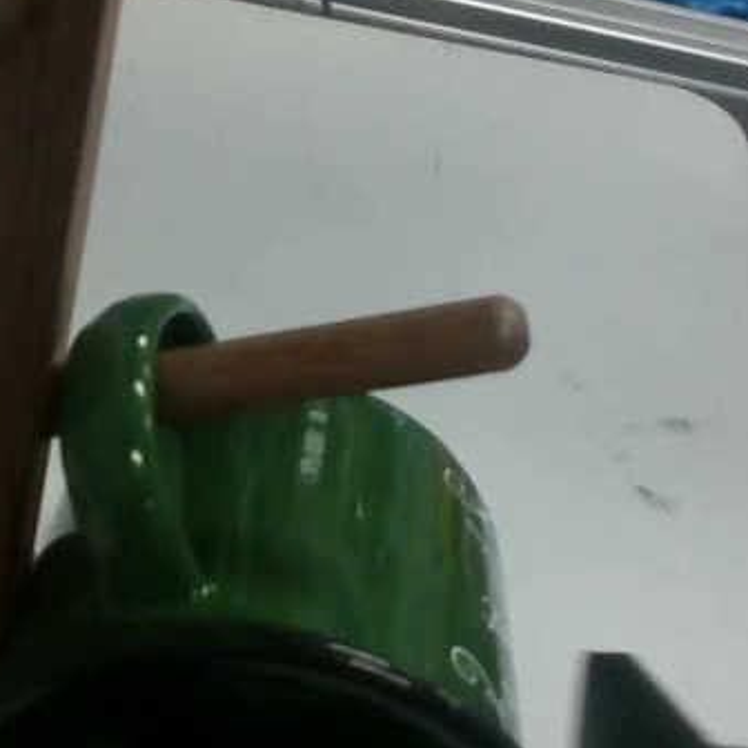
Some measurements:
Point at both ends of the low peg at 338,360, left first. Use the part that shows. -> 156,388 and 529,331
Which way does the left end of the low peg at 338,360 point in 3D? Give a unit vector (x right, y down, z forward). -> (-0.95, 0.13, 0.29)
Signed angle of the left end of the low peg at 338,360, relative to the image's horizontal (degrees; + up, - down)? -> -9
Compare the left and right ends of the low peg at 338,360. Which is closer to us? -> The right end.
